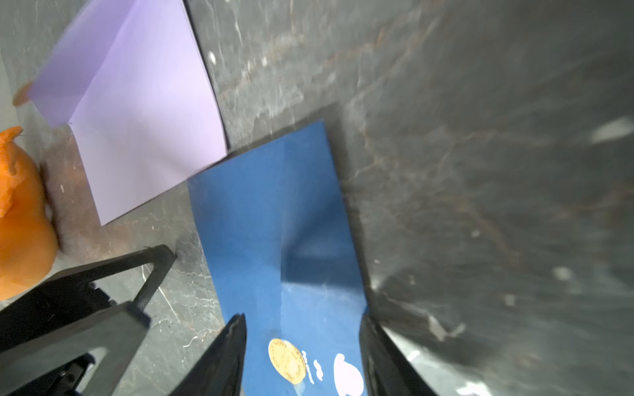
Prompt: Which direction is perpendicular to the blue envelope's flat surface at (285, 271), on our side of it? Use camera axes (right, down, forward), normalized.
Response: [-0.47, 0.19, -0.86]

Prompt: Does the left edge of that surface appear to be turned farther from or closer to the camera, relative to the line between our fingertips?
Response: Farther.

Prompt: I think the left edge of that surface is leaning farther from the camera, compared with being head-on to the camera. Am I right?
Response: Yes.

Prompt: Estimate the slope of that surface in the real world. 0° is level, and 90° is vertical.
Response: 1 degree.

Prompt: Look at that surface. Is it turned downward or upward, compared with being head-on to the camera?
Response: Down.

